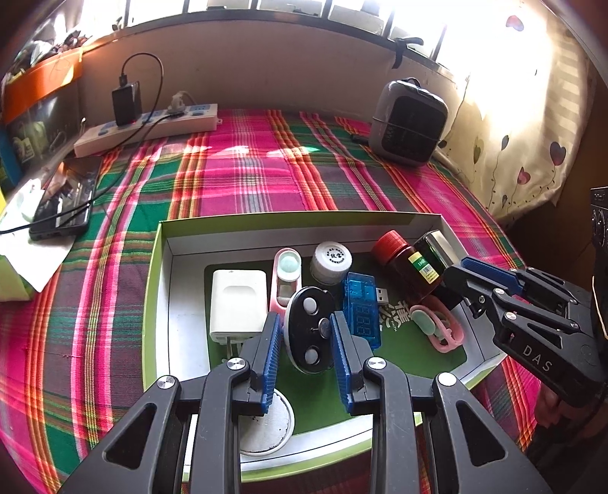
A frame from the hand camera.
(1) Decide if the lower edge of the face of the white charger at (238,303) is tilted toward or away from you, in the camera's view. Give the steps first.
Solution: Normal (right, down, forward): [0.20, -0.63, -0.75]
Result: toward me
